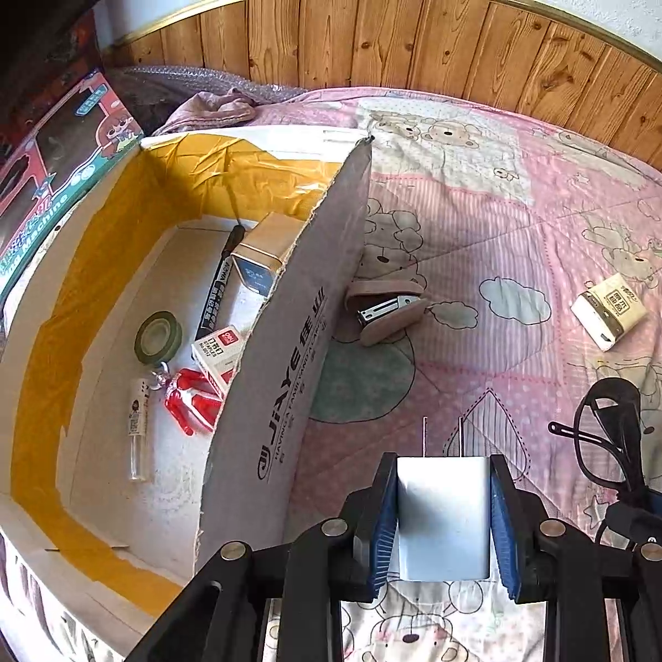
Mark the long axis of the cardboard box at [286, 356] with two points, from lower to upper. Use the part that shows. [239, 580] and [380, 146]
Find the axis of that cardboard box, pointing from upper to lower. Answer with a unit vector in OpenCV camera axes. [-0.28, 0.88, -0.38]
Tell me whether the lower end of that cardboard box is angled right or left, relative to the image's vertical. Left.
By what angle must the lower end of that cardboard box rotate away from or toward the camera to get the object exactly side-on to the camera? Turn it away from the camera by 25°.
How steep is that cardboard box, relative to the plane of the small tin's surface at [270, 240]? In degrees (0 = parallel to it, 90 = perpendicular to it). 5°.
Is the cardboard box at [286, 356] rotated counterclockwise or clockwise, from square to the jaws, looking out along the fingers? Clockwise.
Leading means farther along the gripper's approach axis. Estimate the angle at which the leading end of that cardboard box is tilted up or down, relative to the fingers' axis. Up by 55°.
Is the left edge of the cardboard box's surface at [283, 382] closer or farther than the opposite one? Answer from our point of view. Closer.
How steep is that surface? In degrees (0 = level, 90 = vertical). 90°.
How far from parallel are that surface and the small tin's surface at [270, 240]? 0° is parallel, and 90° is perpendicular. 89°.
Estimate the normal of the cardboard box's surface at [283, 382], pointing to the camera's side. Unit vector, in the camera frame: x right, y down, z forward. [0.95, 0.20, -0.23]
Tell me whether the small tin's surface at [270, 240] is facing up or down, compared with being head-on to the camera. Up.
